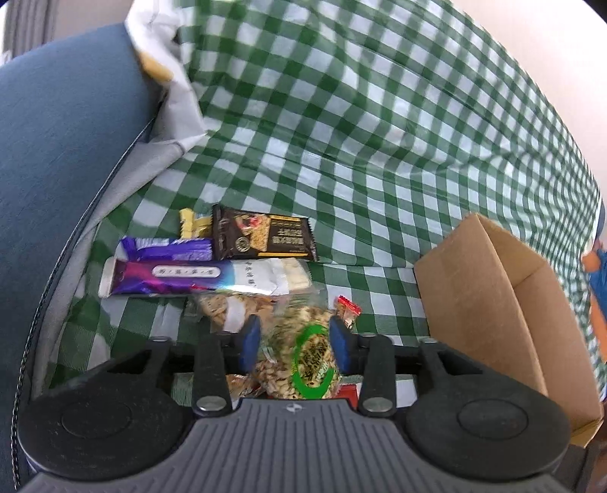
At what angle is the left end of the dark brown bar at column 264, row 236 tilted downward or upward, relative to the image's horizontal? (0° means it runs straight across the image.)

Up by 3 degrees.

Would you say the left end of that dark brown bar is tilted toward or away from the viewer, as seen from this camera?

Toward.

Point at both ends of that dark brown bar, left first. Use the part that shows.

column 209, row 233 and column 319, row 239

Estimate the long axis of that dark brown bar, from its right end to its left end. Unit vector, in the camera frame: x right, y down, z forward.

[-0.79, -0.04, -0.62]

